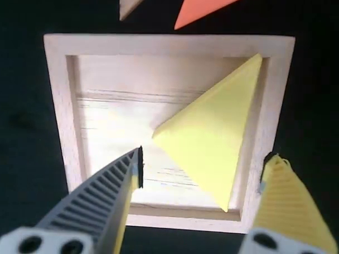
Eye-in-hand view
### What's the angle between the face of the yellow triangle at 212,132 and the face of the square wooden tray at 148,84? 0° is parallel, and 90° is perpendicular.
0 degrees

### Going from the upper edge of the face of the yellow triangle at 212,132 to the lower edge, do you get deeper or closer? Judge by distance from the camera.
Deeper

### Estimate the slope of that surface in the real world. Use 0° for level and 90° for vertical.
0 degrees

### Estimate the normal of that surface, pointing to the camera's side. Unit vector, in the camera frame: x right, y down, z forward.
[-0.06, 0.41, -0.91]

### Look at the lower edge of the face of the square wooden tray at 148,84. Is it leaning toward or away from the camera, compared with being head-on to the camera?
Away

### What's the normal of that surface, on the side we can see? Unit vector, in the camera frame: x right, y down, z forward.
[-0.06, 0.41, -0.91]

